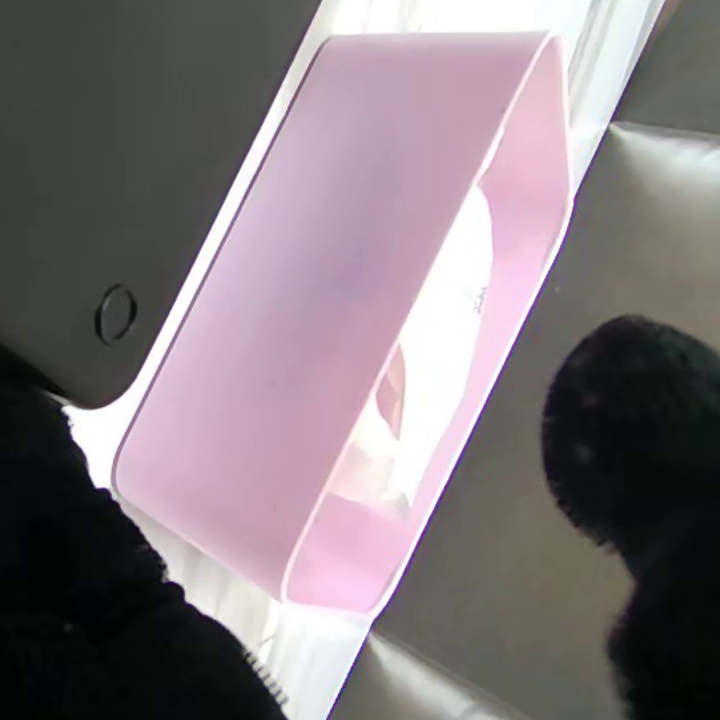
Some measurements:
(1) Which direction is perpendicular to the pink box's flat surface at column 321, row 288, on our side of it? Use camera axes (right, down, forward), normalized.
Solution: [-0.27, -0.29, -0.92]
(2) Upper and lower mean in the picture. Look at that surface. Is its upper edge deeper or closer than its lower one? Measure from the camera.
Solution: deeper
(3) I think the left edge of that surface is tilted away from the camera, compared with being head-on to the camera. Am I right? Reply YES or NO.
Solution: YES
